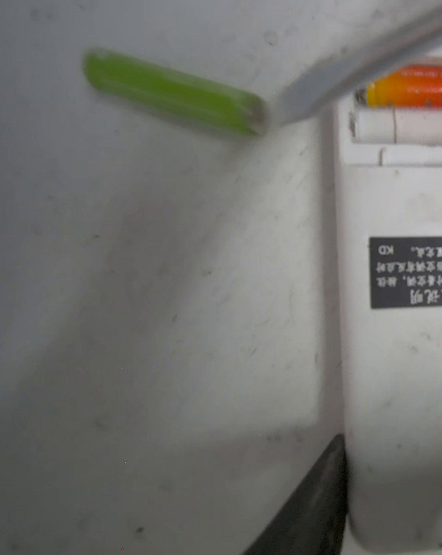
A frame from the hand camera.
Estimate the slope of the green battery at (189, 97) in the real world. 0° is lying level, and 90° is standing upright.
5°
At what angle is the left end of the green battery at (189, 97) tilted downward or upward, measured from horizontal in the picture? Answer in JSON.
{"direction": "up", "degrees": 16}
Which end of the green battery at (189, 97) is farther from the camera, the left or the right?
The left end
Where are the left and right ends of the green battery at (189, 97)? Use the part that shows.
(83, 65) and (268, 120)
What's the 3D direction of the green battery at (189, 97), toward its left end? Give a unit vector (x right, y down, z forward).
x=-0.89, y=-0.21, z=0.40
